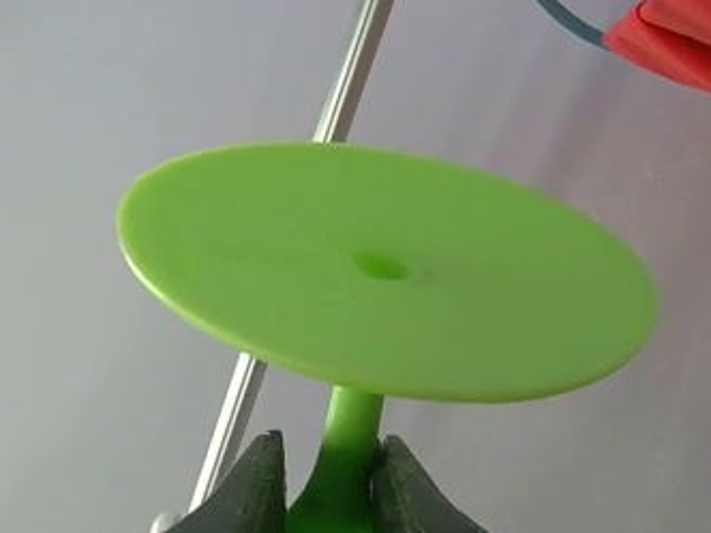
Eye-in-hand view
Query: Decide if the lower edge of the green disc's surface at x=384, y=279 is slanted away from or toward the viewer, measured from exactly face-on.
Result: Toward
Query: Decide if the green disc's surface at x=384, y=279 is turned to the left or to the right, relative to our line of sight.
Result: Right
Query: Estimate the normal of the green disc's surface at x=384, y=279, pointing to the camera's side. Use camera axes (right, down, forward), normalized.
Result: [0.14, -0.83, -0.54]
